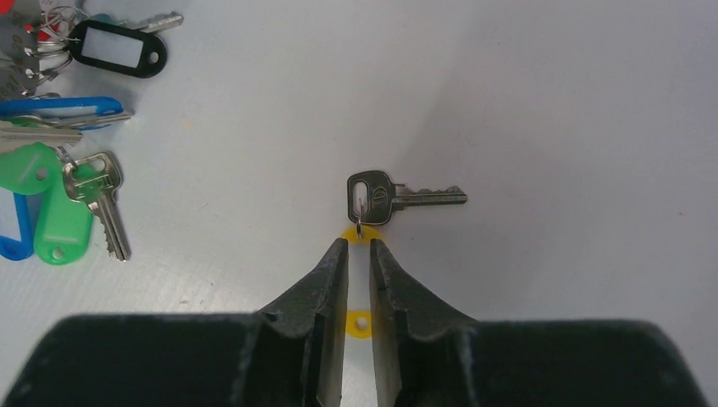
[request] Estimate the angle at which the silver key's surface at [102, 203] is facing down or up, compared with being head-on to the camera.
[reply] Up by 5°.
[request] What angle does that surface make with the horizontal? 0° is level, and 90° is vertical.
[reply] 21°.
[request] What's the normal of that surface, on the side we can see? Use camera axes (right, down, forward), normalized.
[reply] x=0.27, y=-0.08, z=-0.96
